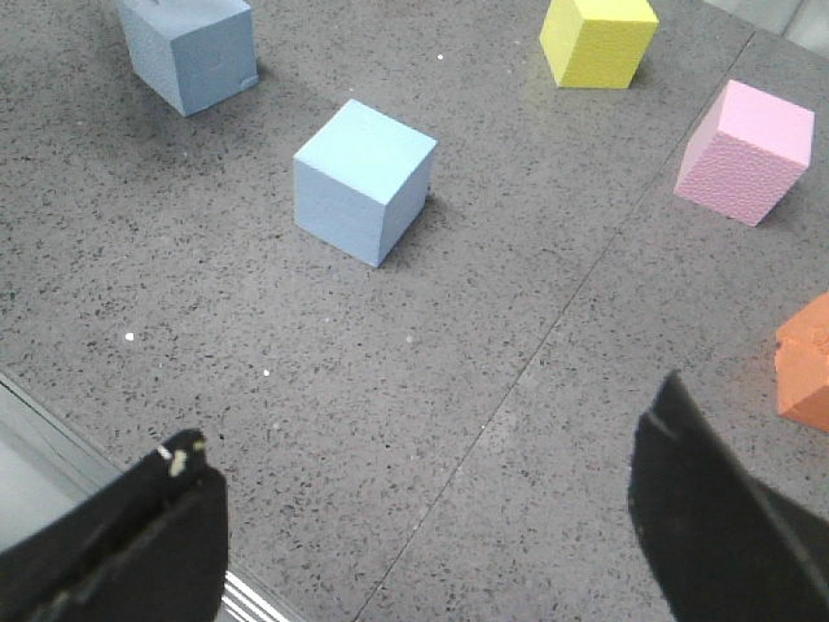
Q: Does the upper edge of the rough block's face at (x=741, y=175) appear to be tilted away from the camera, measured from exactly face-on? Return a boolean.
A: false
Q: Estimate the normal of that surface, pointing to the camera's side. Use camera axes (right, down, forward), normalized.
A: [-0.43, 0.72, -0.54]
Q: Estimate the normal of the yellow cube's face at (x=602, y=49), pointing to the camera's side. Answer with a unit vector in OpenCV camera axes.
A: [0.11, 0.84, -0.52]
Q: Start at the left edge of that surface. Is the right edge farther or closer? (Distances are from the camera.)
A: farther
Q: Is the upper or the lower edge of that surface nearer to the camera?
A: the upper edge
